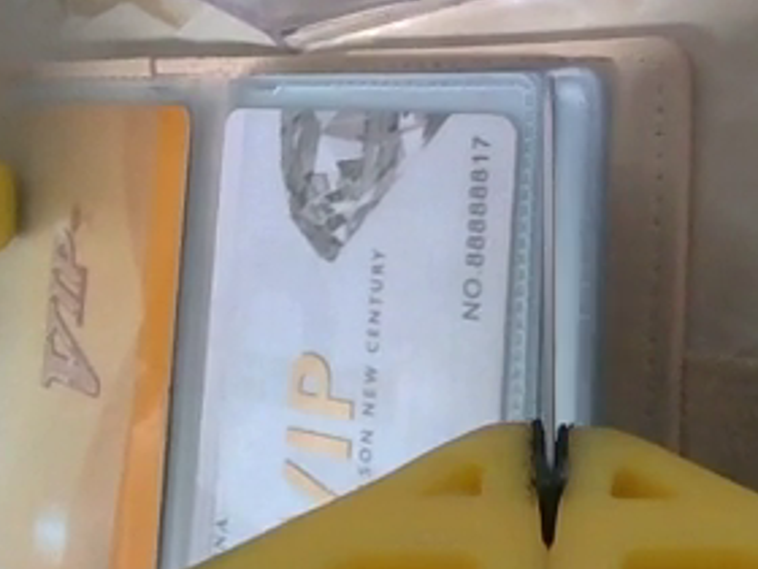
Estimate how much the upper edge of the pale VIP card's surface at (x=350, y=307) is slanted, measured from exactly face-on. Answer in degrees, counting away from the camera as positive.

-1

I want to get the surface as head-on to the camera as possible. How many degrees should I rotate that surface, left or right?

turn it 42° right

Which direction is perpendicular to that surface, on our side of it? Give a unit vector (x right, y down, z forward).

x=-0.65, y=0.00, z=-0.76

